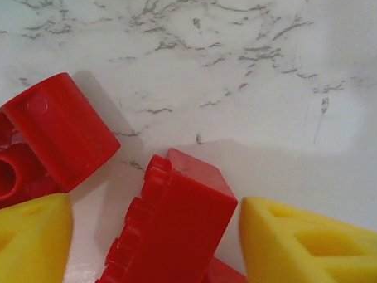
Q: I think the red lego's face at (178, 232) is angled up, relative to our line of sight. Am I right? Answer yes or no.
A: No
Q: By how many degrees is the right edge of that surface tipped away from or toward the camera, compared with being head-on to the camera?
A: Away by 2°
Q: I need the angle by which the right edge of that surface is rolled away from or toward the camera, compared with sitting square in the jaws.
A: Toward by 1°
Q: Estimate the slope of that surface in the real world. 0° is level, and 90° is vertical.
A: 4°
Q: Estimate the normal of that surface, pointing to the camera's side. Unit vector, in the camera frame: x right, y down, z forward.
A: x=0.07, y=0.27, z=-0.96
